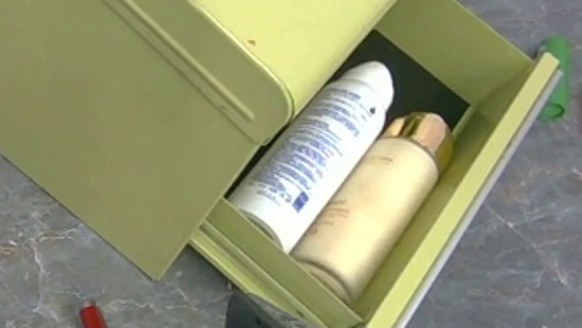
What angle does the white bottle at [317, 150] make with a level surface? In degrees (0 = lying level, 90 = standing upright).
1 degree
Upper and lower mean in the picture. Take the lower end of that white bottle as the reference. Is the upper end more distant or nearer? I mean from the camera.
More distant
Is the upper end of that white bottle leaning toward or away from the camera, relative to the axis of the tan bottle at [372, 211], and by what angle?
Away from the camera by 2 degrees
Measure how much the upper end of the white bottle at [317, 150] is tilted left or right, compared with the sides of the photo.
Right by 38 degrees
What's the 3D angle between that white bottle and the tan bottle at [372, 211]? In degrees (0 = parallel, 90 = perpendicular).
2 degrees
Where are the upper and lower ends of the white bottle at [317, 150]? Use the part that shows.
[384, 65] and [254, 229]
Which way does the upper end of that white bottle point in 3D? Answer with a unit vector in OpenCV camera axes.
(0.45, -0.60, 0.66)
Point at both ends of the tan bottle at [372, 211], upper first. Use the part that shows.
[428, 133] and [318, 284]
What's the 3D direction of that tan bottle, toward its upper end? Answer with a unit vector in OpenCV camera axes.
(0.48, -0.61, 0.63)
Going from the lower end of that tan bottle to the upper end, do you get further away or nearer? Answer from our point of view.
Further away
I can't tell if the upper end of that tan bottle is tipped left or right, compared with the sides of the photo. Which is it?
Right
